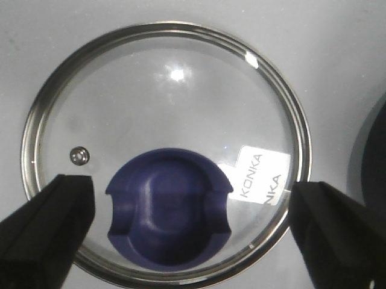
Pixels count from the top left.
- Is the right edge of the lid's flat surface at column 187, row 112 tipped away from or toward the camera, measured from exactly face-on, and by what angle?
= 4 deg away
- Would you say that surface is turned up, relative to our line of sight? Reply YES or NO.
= NO
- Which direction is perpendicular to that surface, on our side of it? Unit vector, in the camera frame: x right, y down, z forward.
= x=0.09, y=0.28, z=-0.96
